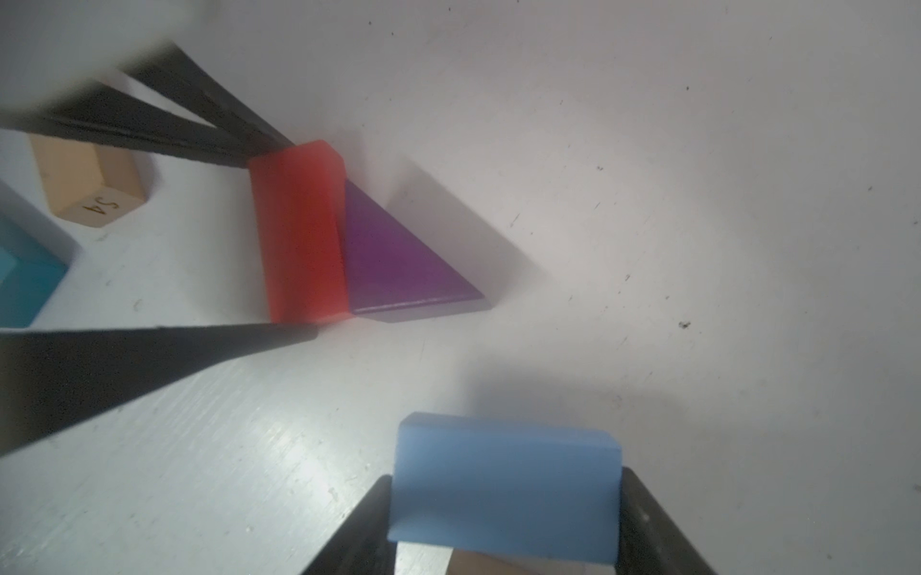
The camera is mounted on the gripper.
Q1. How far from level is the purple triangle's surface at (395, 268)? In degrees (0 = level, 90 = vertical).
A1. 6 degrees

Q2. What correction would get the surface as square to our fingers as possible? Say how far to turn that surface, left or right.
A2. turn it 6 degrees right

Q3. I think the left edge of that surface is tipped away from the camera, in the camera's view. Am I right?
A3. yep

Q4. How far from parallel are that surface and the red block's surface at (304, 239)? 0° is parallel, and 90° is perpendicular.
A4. 9 degrees

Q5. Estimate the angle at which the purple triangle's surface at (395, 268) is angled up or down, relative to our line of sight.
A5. 19 degrees up

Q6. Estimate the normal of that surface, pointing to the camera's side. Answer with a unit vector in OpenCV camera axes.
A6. [-0.09, -0.26, -0.96]

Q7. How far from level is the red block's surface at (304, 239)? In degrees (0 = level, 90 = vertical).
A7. 5 degrees

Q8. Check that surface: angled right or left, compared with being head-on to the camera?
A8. left

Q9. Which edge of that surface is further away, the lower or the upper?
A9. upper

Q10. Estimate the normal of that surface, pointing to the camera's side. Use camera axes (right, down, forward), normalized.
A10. [-0.14, -0.12, -0.98]

